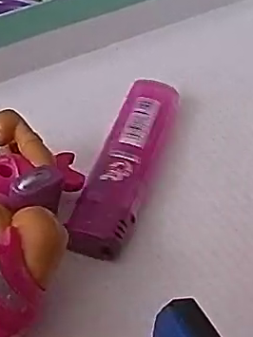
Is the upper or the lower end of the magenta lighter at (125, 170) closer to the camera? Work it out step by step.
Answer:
Ends: upper (160, 81); lower (87, 258)
Axis, lower to upper (right, down, forward): x=0.29, y=-0.70, z=0.66
Result: lower
